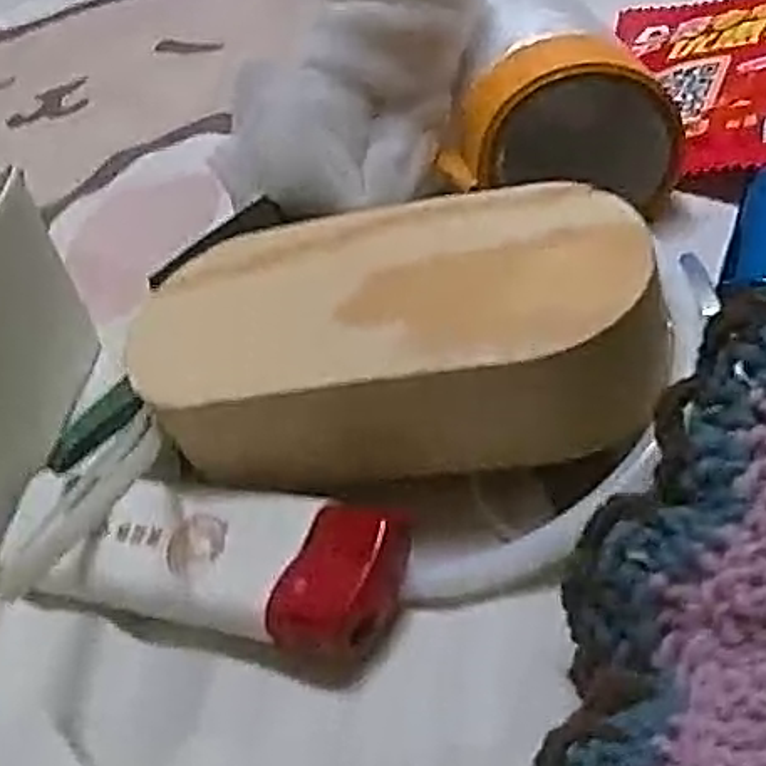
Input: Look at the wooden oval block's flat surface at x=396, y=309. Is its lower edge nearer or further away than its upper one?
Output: Nearer.
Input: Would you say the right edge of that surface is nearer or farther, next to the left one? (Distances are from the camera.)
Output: Nearer.
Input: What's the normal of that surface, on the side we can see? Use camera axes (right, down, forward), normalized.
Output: x=-0.33, y=-0.60, z=-0.73
